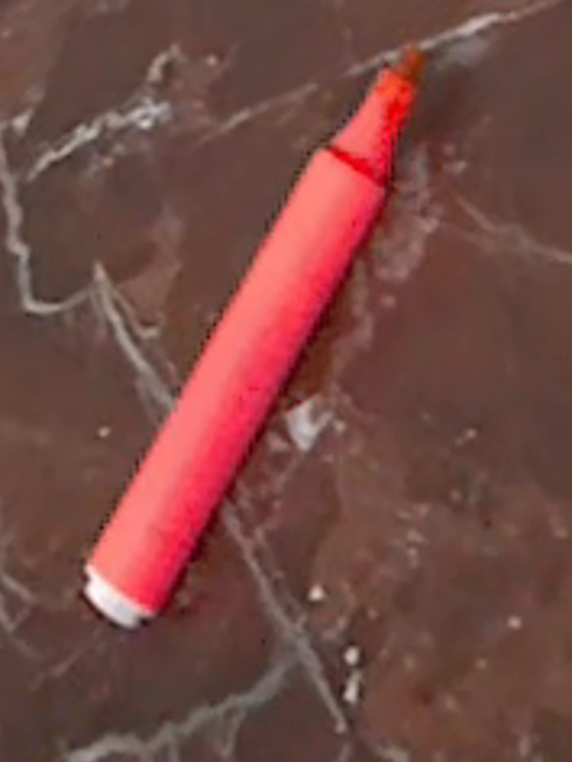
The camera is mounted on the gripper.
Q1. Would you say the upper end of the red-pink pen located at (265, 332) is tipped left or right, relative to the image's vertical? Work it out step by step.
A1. Ends: upper (418, 52); lower (107, 620)
Result: right

